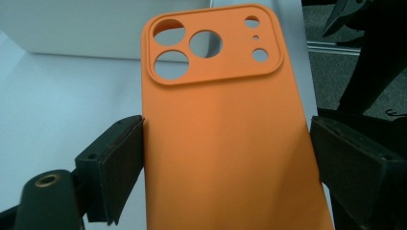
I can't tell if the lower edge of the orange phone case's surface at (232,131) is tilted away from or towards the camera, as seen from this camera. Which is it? towards
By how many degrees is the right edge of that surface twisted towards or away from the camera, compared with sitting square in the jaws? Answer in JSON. {"direction": "towards", "degrees": 1}
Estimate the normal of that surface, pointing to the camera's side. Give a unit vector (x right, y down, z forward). x=-0.02, y=-0.29, z=-0.96
